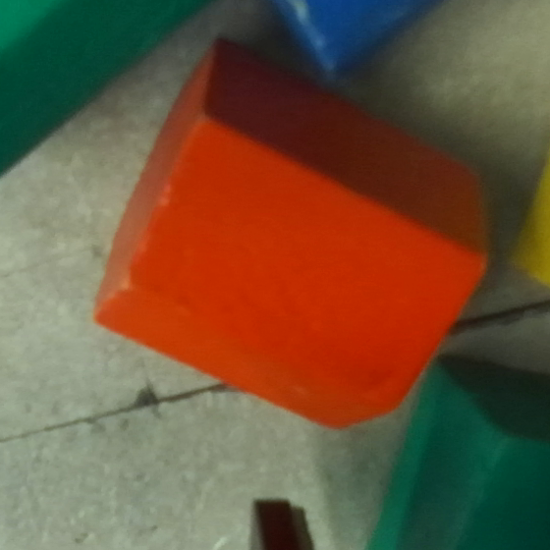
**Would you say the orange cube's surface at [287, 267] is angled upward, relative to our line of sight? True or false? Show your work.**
Normal (right, down, forward): (0.11, 0.29, -0.95)
Result: False.

